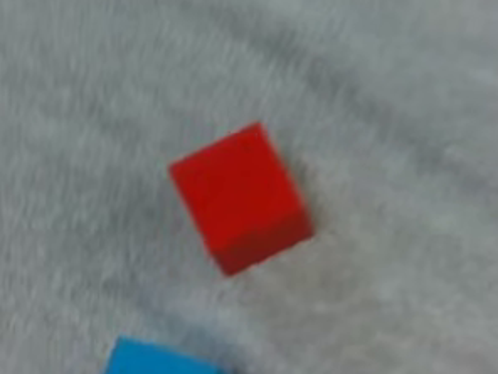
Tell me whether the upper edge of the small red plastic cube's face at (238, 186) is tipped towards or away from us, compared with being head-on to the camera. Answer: Away.
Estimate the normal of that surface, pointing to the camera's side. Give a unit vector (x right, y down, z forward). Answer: x=-0.09, y=-0.30, z=-0.95
